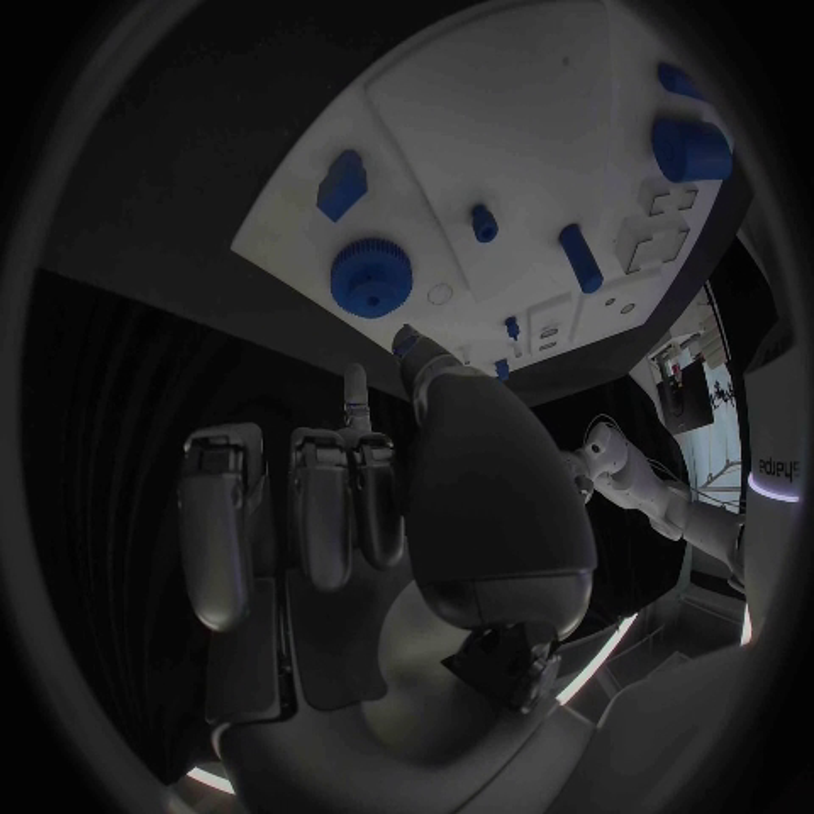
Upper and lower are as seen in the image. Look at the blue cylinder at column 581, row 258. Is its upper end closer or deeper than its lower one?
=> Deeper
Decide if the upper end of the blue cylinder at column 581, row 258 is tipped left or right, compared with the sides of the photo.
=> Left
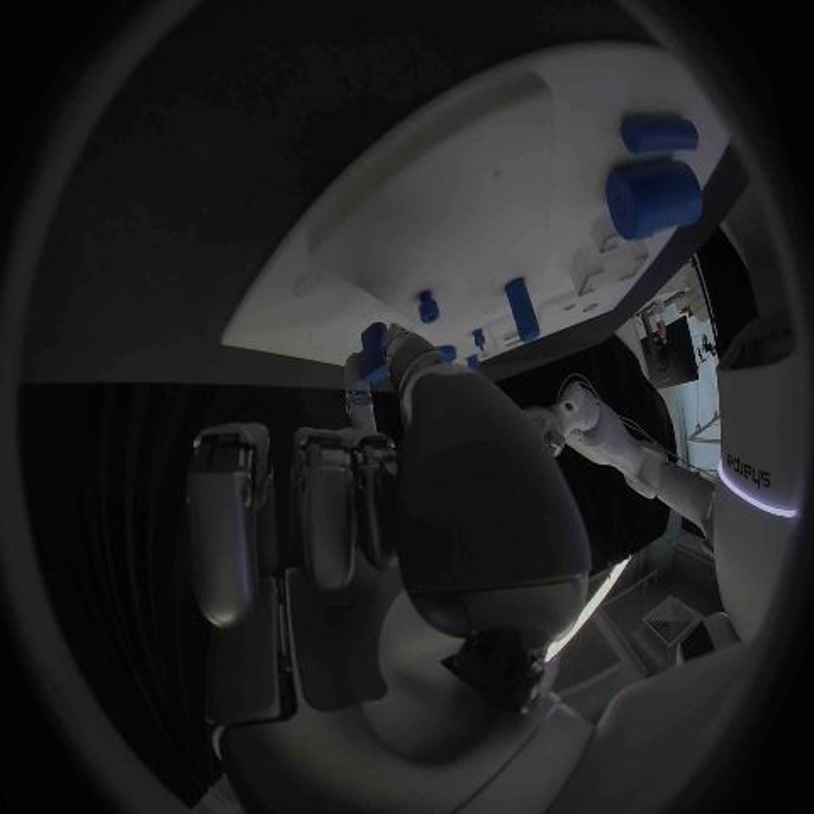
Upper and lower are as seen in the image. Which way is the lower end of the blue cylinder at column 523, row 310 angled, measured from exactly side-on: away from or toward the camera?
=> Toward the camera
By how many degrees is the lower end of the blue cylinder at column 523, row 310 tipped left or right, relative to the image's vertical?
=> 19 deg right
